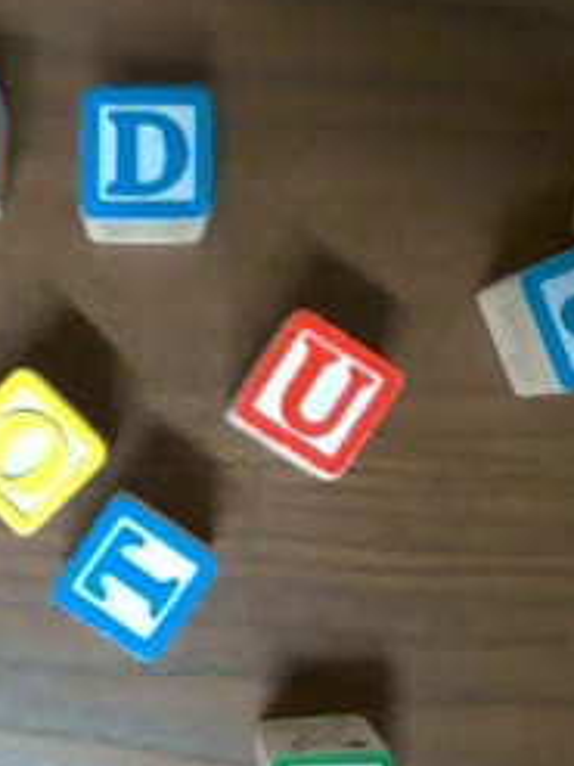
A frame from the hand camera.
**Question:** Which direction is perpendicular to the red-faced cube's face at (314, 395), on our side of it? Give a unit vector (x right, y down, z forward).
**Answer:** x=0.14, y=-0.05, z=-0.99

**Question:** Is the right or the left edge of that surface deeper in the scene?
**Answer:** Right

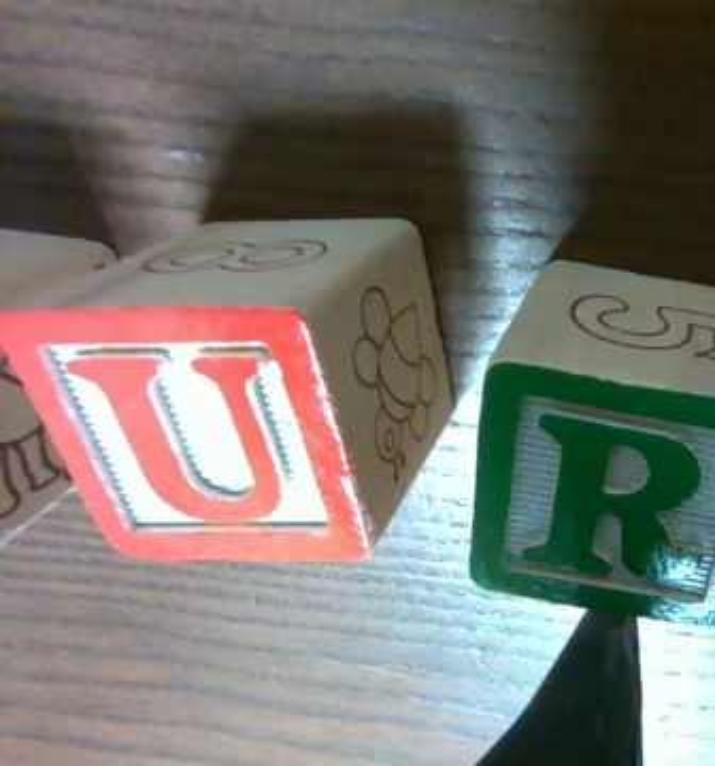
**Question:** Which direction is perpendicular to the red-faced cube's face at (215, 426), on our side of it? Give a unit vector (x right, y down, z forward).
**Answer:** x=-0.38, y=0.45, z=-0.80

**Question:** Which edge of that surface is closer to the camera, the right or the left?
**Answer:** Right

